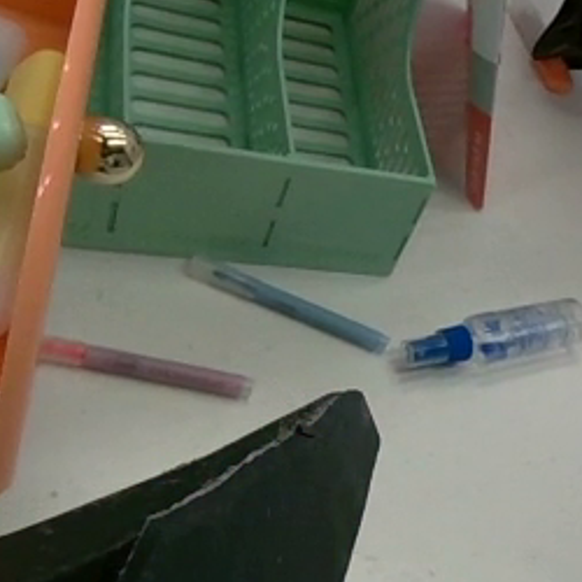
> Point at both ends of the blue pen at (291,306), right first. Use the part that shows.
(388,347) and (188,262)
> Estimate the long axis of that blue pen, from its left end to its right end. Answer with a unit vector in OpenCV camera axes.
x=0.91, y=0.42, z=-0.07
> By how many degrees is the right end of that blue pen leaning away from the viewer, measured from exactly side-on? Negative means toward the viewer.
-4
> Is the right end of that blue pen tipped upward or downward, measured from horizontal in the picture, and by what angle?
downward by 23 deg
